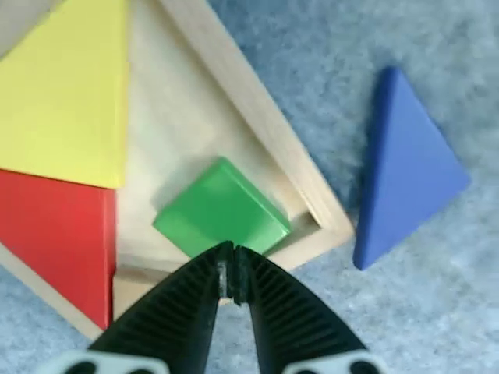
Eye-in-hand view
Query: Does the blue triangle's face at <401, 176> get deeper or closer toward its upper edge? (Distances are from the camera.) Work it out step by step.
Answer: Normal (right, down, forward): (-0.03, 0.38, -0.92)
Result: Closer
